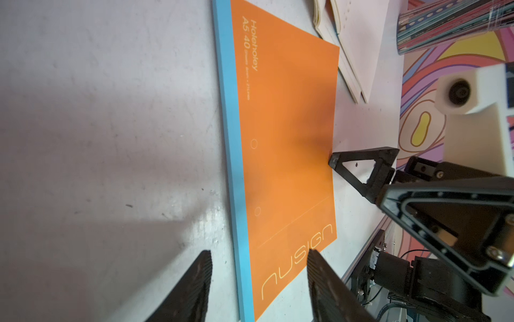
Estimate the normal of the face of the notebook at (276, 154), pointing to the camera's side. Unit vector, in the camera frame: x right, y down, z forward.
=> x=0.68, y=0.09, z=-0.73
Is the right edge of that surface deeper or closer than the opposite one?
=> Deeper.
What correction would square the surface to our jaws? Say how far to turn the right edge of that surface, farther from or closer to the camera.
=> Turn it 43° closer to the camera.
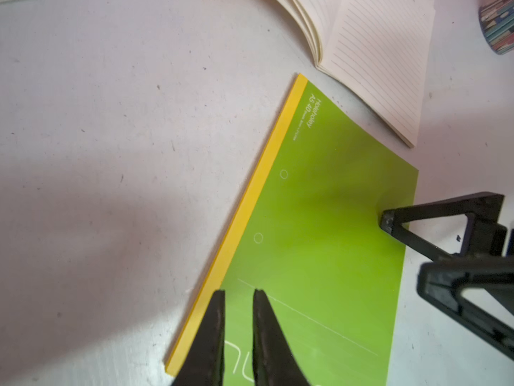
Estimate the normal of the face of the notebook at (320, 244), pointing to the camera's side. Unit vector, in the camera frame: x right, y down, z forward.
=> x=0.48, y=-0.07, z=-0.88
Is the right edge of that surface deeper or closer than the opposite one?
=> Deeper.
